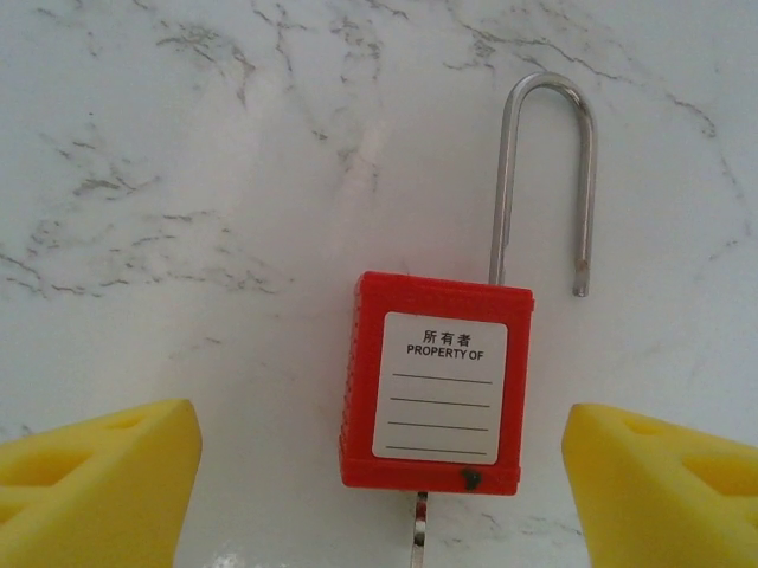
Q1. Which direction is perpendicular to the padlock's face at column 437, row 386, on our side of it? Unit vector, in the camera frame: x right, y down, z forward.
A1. [0.12, -0.05, -0.99]

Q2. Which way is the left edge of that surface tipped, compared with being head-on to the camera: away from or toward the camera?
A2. toward the camera

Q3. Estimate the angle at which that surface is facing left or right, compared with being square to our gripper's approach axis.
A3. right by 9°

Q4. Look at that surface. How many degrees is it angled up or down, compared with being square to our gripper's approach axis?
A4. up by 33°

